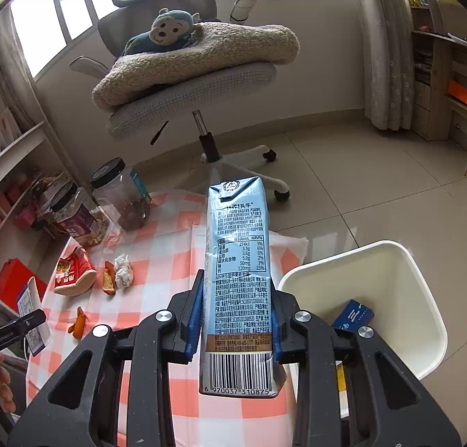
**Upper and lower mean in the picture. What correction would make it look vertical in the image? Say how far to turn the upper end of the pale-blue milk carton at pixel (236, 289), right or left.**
Turn it 1 degree left

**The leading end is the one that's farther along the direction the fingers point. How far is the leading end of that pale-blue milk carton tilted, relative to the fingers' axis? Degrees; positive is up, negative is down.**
40

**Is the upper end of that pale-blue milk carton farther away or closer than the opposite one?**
Farther away

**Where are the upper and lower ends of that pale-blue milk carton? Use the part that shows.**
(237, 177) and (235, 399)

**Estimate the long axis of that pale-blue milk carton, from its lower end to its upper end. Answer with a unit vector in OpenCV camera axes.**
[0.02, -0.82, 0.57]

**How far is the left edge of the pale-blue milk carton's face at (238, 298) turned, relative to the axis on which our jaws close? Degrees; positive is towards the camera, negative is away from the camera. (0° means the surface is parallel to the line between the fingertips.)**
-8

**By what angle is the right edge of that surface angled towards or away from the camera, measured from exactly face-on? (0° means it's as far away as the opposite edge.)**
7 degrees towards

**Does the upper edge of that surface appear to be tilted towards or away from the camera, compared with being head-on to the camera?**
Away

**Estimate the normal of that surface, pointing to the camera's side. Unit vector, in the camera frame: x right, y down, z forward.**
[-0.15, -0.57, -0.81]

